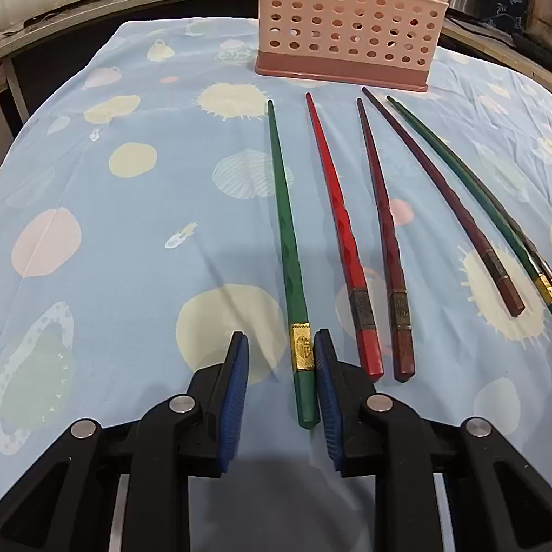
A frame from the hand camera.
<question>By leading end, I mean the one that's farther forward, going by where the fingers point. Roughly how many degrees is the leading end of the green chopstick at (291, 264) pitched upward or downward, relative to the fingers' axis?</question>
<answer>36° upward</answer>
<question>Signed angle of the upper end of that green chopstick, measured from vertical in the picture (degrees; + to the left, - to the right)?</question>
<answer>7</answer>
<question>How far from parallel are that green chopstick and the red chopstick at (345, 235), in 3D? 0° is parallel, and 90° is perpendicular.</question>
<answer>2°</answer>
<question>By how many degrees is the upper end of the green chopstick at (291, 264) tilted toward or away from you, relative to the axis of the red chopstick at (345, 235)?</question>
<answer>0°</answer>
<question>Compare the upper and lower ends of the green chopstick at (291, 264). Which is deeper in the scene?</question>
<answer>the upper end</answer>
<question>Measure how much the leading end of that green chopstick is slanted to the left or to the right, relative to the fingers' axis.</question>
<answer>5° to the left</answer>
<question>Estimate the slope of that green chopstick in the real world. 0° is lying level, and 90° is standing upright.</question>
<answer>1°</answer>
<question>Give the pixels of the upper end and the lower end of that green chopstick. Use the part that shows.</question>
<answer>(269, 100) and (310, 428)</answer>
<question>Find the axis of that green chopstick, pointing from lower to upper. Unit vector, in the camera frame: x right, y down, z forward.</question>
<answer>[-0.07, -0.81, 0.58]</answer>
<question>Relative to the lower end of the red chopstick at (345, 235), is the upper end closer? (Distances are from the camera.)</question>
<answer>nope</answer>
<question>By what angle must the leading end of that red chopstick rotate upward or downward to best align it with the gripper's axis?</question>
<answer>turn it 36° downward</answer>
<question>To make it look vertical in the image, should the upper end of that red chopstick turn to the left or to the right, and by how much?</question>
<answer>turn it 13° to the right</answer>
